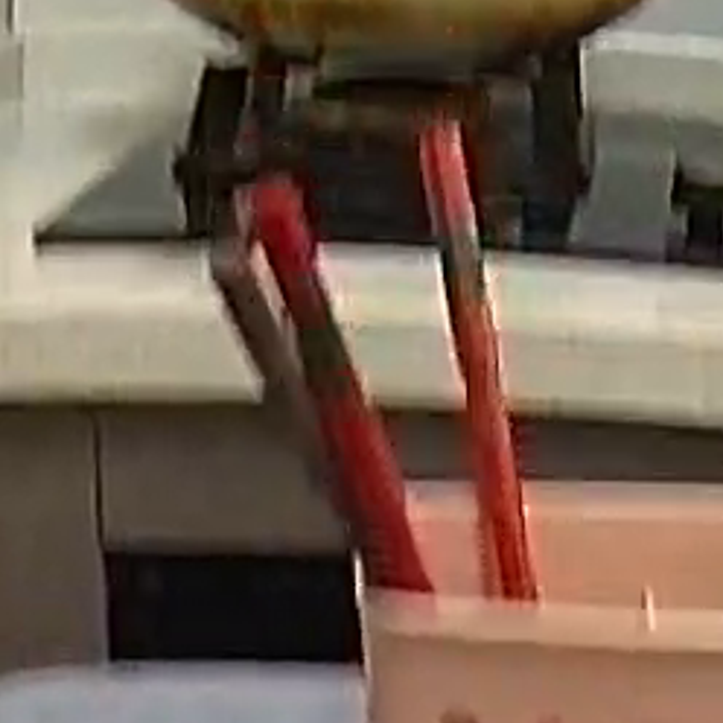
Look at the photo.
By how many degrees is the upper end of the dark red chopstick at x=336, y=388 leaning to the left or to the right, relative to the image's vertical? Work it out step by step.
Ends: upper x=264, y=177; lower x=410, y=600
Result: 19° left
